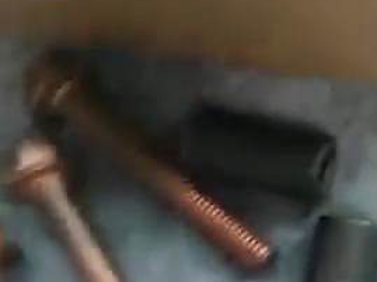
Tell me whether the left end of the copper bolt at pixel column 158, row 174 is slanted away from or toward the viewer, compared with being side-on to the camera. away
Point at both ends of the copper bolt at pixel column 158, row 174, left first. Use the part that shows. column 33, row 65 and column 265, row 266
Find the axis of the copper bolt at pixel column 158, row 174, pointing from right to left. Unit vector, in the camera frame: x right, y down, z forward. x=-0.68, y=-0.62, z=0.38
